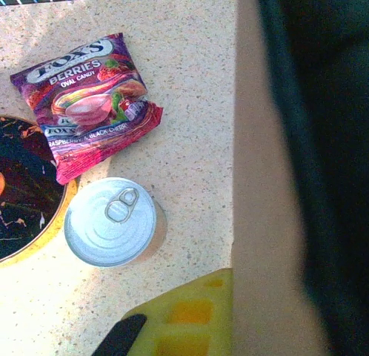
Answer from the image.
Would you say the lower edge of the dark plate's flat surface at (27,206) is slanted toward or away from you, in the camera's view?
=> toward
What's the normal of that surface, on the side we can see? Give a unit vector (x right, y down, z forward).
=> (-0.06, -0.26, -0.96)
